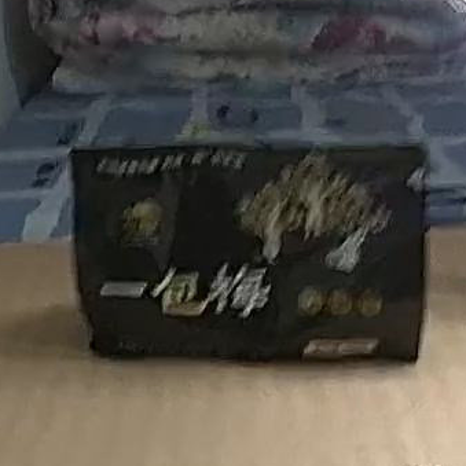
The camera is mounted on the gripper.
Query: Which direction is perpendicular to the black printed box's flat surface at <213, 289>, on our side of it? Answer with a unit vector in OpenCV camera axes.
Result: [-0.09, 0.18, -0.98]
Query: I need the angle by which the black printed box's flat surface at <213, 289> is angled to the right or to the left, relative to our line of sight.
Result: 7 degrees to the left
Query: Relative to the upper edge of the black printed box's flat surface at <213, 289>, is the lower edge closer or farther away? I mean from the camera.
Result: farther away
